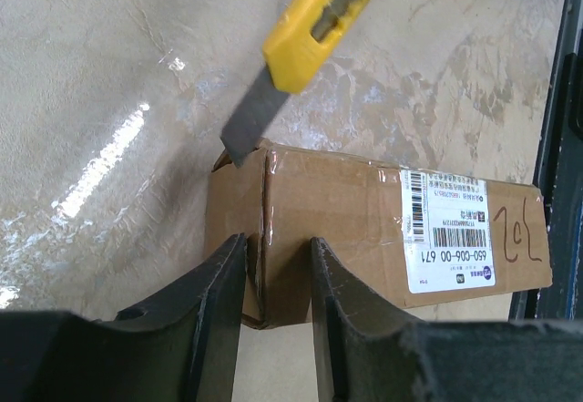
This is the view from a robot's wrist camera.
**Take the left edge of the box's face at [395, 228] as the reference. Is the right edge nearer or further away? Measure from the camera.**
further away

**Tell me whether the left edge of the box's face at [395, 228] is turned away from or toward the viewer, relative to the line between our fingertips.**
toward the viewer

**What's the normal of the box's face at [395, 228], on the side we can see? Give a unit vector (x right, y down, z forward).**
[0.52, -0.13, -0.85]

